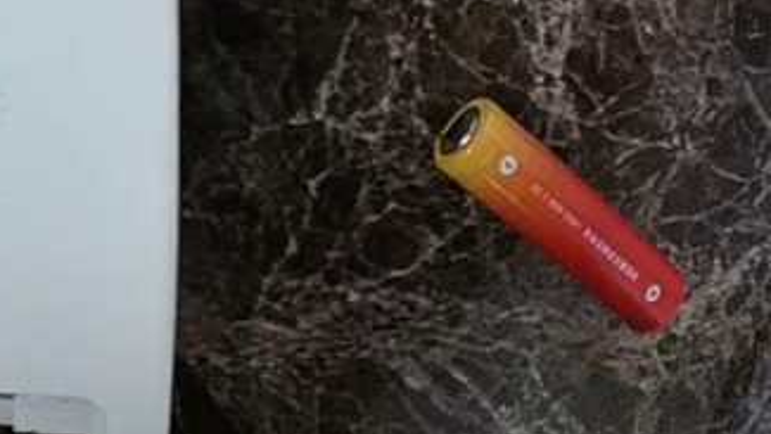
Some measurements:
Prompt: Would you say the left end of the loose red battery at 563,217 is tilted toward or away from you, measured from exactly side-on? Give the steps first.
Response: Ends: left 447,123; right 677,316
Axis, right to left (right, down, forward): x=-0.74, y=-0.55, z=-0.39
Result: toward

